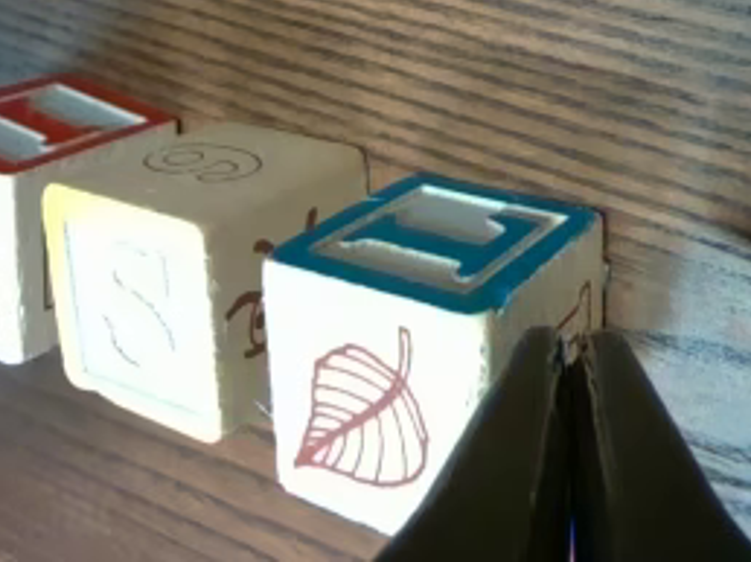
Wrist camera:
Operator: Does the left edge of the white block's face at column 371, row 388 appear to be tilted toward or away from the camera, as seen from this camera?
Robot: away
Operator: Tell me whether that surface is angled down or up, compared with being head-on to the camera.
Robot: down
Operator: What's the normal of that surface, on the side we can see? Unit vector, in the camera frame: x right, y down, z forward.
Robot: (-0.60, 0.37, -0.71)
